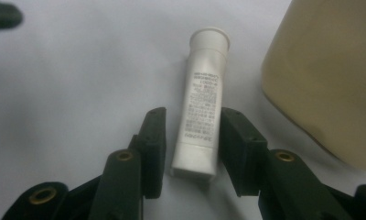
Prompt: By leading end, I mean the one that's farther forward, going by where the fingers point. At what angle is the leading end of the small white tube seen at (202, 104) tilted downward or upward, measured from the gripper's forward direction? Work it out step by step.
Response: Ends: upper (211, 28); lower (193, 178)
Axis, lower to upper (right, down, forward): [0.15, -0.87, 0.47]
Fingers: [-0.05, -0.31, 0.95]
Result: up by 44 deg

